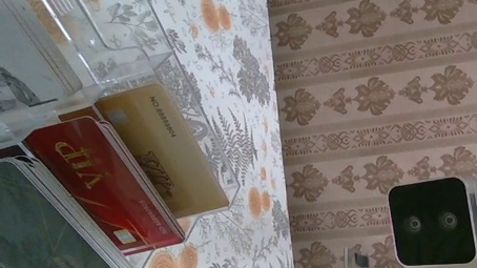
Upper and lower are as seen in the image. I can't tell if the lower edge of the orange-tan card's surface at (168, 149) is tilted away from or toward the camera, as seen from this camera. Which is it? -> away
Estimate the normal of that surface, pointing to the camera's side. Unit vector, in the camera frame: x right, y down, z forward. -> x=-0.01, y=0.54, z=-0.84
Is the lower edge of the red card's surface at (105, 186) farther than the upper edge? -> yes
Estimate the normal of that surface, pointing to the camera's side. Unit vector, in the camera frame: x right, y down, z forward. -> x=-0.07, y=0.55, z=-0.83
